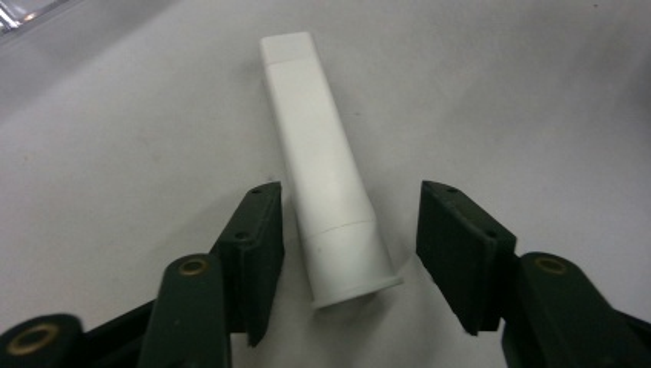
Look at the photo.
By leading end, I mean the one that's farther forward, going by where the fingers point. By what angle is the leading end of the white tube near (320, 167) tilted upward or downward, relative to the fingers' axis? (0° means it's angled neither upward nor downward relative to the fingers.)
52 degrees up

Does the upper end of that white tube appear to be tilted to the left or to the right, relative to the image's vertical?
Left

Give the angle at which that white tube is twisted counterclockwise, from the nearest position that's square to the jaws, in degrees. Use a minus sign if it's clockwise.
20

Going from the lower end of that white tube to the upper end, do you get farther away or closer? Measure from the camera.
Farther away

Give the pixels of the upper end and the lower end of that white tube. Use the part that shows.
(280, 34) and (359, 296)

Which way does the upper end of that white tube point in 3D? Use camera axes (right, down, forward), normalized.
(-0.27, -0.90, 0.34)

